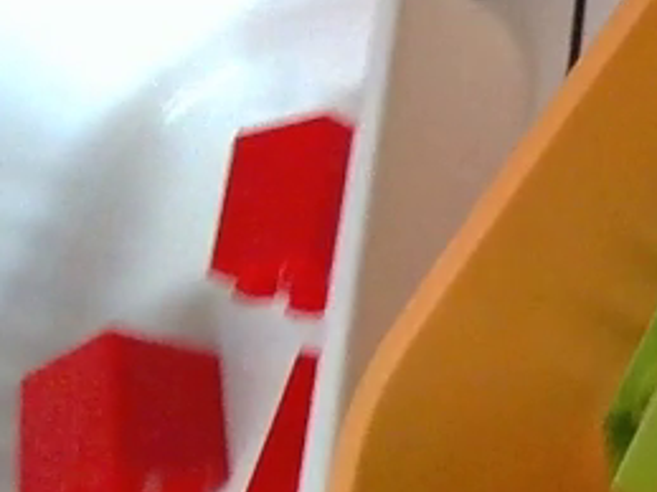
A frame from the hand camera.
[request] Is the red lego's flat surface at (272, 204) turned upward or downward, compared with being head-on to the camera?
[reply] Up.
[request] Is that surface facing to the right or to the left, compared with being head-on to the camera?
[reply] Left.
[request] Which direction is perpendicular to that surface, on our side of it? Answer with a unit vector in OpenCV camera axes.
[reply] [-0.69, -0.29, -0.67]
